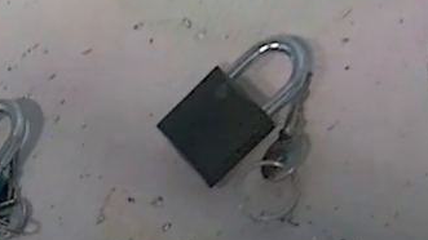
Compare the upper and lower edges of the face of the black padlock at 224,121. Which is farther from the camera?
Upper.
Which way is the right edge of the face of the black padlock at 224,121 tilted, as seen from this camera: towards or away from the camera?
Towards.
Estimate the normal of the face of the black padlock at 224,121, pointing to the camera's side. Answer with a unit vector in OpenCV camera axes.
(-0.33, -0.47, -0.82)
